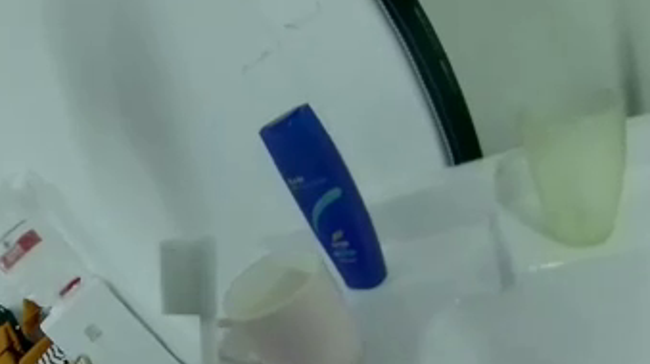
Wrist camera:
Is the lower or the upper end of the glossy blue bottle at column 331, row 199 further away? lower
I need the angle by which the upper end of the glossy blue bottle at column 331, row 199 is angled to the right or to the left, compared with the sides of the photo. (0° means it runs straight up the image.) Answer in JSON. {"direction": "left", "degrees": 28}
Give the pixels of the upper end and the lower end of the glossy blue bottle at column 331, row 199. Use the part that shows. column 282, row 115 and column 373, row 287
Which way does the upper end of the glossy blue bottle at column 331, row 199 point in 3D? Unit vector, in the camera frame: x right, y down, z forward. (-0.45, -0.84, -0.31)
